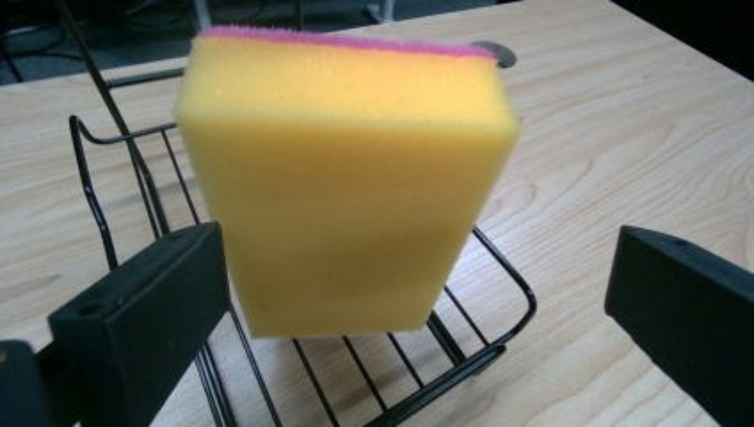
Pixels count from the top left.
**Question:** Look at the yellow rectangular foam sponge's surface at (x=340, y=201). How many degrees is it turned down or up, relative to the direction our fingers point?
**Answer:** down by 33°

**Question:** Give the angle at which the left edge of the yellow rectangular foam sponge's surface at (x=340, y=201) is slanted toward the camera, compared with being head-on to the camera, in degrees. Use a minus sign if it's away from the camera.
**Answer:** 3

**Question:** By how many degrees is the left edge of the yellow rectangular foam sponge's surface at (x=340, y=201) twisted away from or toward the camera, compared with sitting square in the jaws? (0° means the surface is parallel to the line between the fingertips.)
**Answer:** toward the camera by 6°

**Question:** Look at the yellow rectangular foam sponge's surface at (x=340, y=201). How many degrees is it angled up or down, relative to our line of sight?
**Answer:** down by 48°

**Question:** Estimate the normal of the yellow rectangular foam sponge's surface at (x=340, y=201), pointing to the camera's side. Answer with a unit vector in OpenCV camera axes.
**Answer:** [0.10, 0.77, -0.64]

